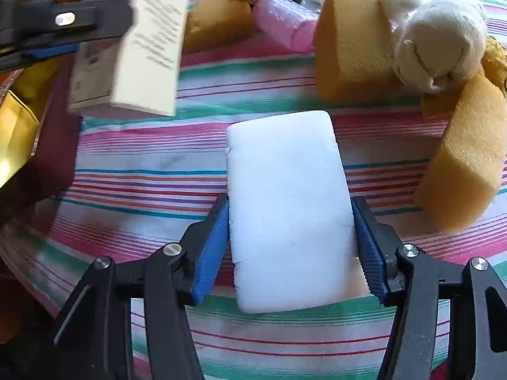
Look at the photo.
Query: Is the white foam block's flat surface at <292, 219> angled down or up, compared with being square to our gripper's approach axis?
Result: up
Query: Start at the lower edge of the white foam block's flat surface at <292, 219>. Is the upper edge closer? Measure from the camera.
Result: no
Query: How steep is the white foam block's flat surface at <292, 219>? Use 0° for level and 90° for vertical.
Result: 4°
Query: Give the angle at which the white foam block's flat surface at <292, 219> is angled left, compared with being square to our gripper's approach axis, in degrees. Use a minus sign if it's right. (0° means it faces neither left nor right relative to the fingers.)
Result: 3
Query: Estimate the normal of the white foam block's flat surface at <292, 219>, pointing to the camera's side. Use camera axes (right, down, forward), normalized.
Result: (-0.16, -0.31, -0.94)
